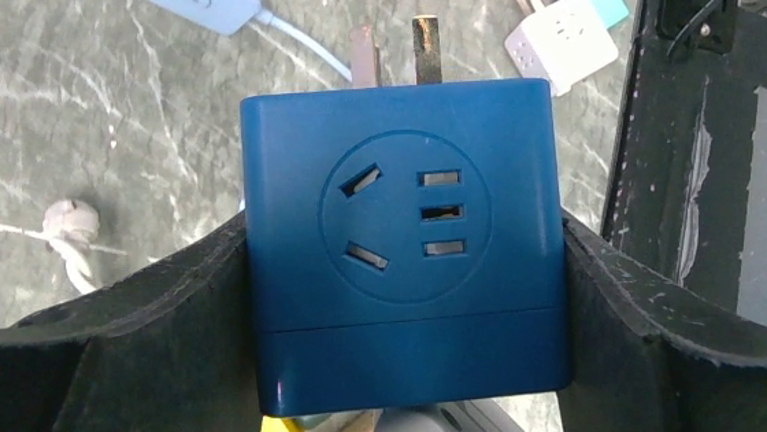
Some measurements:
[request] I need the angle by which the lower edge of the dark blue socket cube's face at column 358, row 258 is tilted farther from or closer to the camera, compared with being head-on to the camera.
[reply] Farther by 8°
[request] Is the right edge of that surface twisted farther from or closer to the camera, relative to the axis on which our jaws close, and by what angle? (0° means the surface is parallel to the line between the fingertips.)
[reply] Farther by 3°
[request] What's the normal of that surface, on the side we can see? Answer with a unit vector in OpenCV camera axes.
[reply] (-0.05, 0.07, -1.00)
